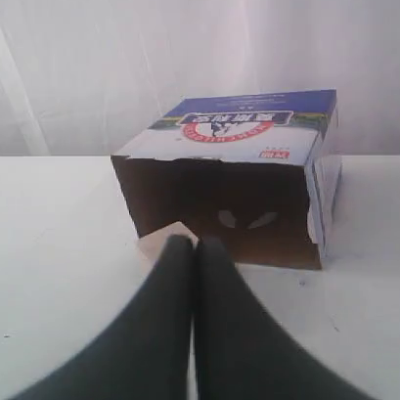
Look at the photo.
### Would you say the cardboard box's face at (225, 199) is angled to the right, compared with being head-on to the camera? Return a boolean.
False

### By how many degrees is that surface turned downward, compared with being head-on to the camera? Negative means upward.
34

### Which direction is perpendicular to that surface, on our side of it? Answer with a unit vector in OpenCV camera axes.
x=-0.38, y=0.52, z=-0.76

